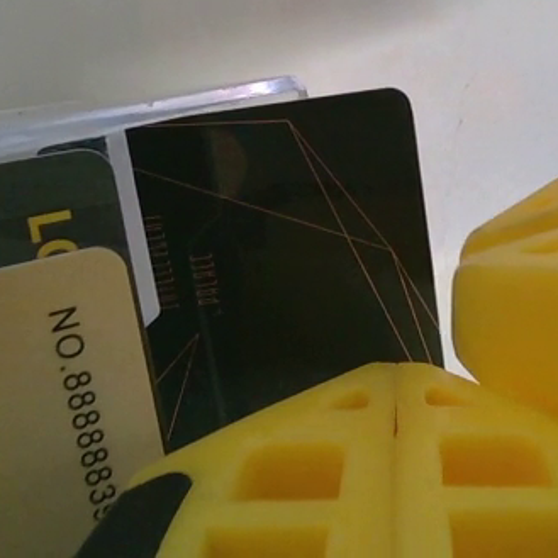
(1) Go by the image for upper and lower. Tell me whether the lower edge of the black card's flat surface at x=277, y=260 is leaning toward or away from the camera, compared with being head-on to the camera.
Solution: Away.
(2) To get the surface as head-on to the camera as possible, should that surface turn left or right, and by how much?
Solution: Turn it 9° right.
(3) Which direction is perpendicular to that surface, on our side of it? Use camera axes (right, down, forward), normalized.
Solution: x=-0.15, y=0.30, z=-0.94
